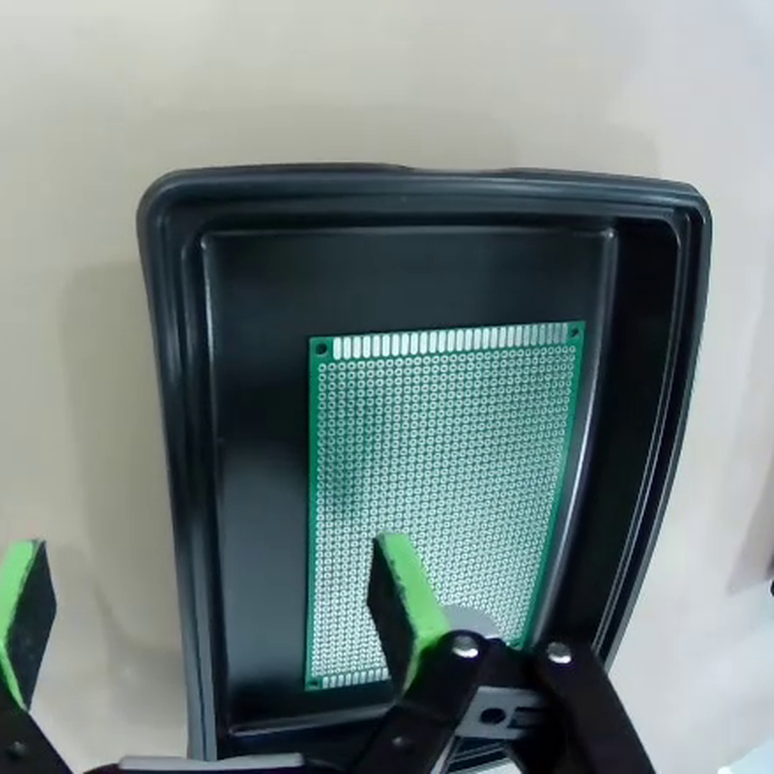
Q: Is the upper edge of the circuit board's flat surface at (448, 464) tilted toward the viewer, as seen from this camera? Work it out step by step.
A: Normal (right, down, forward): [0.32, 0.35, -0.88]
Result: yes
